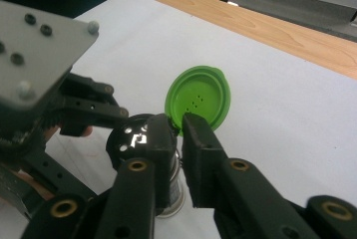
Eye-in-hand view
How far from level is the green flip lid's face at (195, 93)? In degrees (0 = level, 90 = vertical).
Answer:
43 degrees.
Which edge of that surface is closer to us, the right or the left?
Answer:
Right.
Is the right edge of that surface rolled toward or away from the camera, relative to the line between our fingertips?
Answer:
Toward.
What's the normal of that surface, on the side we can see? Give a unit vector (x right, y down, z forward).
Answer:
x=-0.39, y=0.08, z=-0.92
